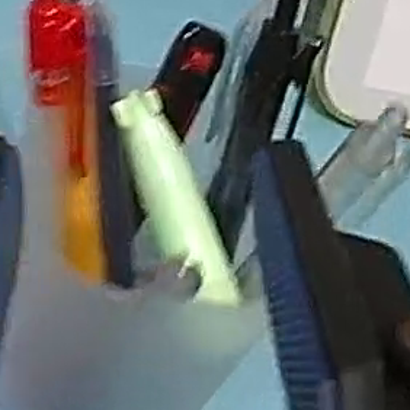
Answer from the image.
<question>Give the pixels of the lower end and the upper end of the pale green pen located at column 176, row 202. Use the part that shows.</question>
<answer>column 227, row 309 and column 125, row 95</answer>
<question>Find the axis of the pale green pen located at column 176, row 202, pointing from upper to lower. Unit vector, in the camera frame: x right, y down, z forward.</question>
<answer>[0.42, 0.88, -0.23]</answer>
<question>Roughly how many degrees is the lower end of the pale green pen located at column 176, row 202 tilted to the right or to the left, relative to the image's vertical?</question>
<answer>26 degrees to the right</answer>
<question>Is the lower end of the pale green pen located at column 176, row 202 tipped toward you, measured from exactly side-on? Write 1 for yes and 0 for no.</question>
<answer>1</answer>
